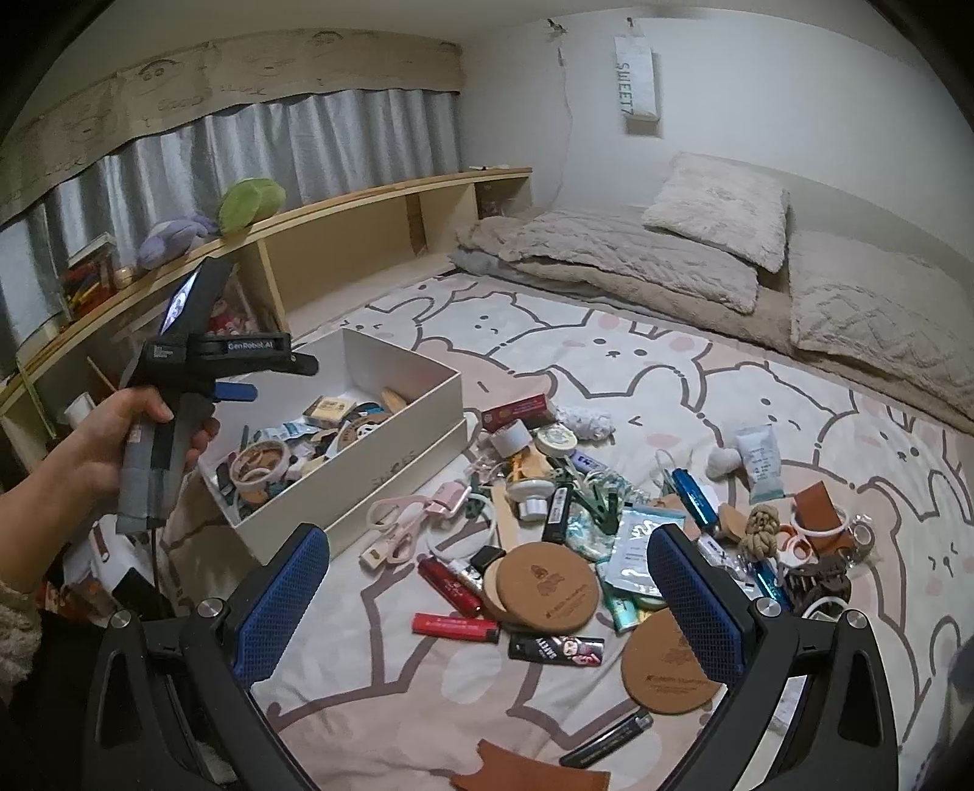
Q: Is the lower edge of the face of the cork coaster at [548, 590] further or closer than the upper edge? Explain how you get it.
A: Normal (right, down, forward): x=0.18, y=-0.85, z=-0.50
Result: closer
